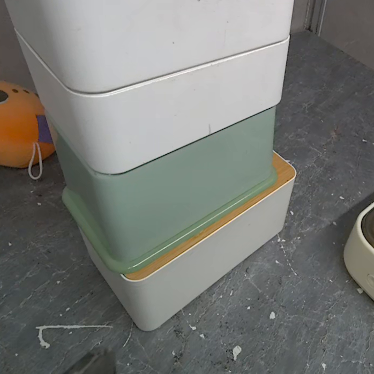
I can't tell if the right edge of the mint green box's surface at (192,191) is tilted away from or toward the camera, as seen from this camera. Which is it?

Away from the camera

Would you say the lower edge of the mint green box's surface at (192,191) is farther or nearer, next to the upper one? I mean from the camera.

Farther

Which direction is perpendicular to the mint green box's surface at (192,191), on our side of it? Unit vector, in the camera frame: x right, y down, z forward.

(0.57, 0.55, -0.61)

